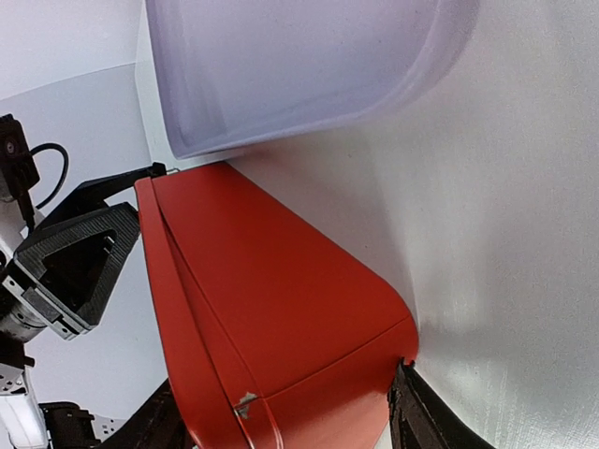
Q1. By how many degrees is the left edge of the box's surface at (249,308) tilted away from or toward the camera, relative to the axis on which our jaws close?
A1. Toward by 1 deg.

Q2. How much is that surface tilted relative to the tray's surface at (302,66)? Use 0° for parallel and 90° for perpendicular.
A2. 88 deg.

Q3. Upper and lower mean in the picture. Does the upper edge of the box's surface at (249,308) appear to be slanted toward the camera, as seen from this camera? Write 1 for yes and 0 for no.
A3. 0

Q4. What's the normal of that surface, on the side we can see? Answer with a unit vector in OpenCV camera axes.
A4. x=0.02, y=-0.84, z=-0.55

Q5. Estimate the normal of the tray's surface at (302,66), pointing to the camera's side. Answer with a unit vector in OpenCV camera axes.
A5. x=-0.84, y=0.26, z=-0.49

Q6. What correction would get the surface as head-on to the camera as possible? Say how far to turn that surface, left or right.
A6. Turn it right by 56 deg.

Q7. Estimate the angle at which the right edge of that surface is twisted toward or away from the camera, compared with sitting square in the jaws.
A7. Toward by 58 deg.

